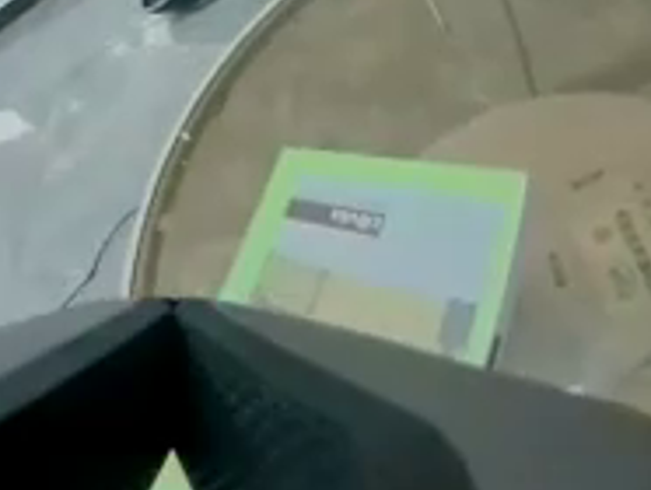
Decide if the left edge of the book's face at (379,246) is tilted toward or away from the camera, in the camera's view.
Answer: Away.
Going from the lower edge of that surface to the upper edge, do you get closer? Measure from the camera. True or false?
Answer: False.
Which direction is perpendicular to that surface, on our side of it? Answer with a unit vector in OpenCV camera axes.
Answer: (-0.47, -0.32, -0.83)
